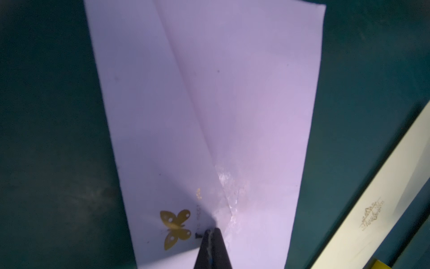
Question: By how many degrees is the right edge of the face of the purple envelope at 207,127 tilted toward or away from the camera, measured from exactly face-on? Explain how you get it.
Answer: Normal (right, down, forward): x=0.34, y=0.20, z=-0.92
Result: away by 17 deg

